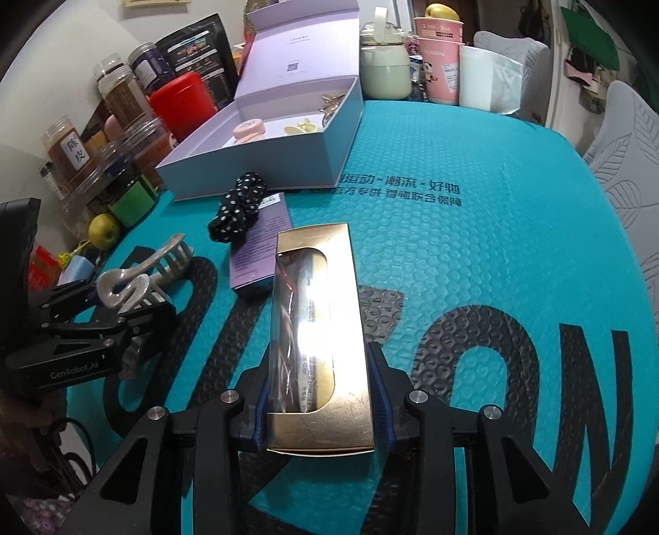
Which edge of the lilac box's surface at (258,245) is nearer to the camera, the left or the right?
the right edge
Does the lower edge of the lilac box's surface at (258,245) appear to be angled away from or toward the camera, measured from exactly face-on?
toward the camera
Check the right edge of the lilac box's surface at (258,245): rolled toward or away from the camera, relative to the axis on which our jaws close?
toward the camera
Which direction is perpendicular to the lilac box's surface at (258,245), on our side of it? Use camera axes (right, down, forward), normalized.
[-0.16, -0.61, -0.78]
